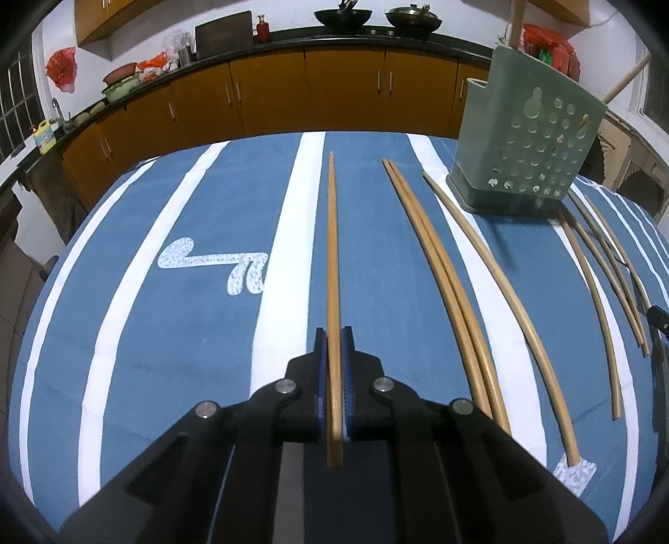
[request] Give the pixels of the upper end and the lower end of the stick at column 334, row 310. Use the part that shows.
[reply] column 331, row 152 and column 336, row 467
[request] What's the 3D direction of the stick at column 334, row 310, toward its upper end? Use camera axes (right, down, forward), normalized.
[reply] x=-0.02, y=-0.77, z=0.64
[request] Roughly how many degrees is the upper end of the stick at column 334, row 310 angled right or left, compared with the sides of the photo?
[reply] Left by 1°.
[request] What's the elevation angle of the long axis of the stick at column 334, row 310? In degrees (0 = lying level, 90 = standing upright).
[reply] 2°.
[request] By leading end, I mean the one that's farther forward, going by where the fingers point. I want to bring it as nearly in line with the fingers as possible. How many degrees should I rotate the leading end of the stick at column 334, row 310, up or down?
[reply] Turn it down by 35°.
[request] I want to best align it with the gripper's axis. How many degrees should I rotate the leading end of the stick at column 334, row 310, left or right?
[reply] Turn it right by 1°.
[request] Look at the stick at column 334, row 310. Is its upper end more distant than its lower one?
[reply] Yep.
